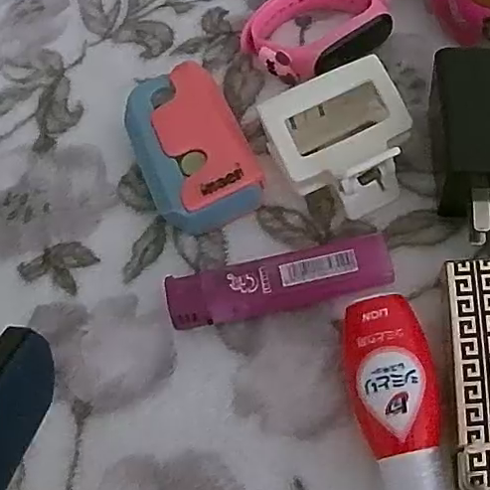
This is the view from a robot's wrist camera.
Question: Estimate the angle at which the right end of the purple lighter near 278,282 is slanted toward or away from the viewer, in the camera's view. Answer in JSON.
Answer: {"direction": "toward", "degrees": 2}

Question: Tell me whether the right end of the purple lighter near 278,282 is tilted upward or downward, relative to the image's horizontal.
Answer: Up

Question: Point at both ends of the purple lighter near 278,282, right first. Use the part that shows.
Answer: 388,253 and 168,309

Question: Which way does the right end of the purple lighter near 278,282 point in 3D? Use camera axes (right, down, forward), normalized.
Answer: x=0.97, y=-0.25, z=-0.08

